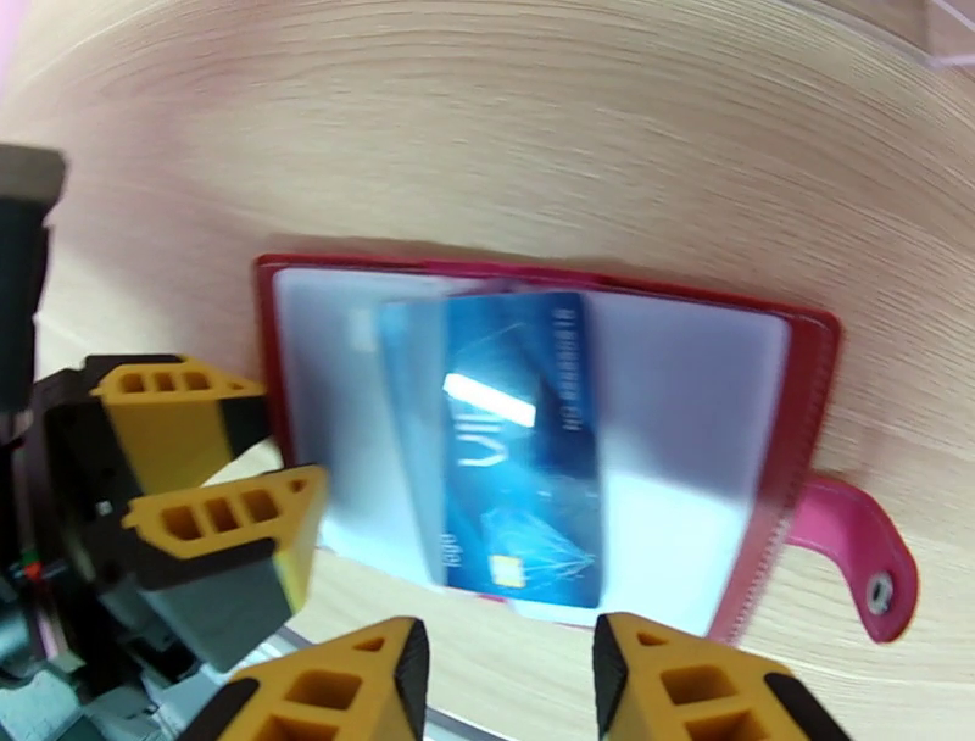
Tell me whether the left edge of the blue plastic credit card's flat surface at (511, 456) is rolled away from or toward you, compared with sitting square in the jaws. away
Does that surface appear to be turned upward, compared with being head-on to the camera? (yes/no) no
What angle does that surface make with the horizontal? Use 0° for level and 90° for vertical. 3 degrees
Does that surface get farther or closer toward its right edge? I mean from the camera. closer
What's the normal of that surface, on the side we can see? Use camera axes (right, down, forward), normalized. [-0.32, 0.29, -0.90]
